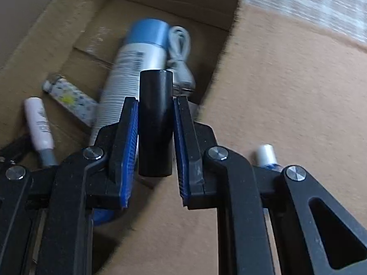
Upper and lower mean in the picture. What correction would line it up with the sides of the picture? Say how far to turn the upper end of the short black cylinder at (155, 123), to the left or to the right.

0 deg

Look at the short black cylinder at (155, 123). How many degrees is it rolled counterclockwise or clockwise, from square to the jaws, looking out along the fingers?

0 deg

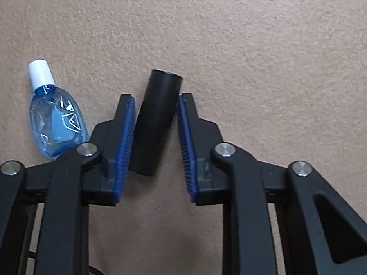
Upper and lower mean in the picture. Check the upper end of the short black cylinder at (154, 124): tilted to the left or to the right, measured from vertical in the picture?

Right

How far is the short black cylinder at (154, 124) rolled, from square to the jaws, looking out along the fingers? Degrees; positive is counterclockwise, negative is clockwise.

-17

